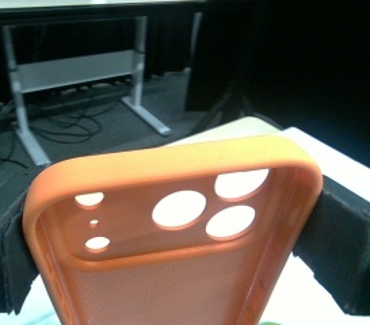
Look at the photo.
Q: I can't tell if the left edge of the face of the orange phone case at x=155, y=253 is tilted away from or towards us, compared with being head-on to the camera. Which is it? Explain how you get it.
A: Normal (right, down, forward): [0.26, 0.53, -0.80]
Result: towards us
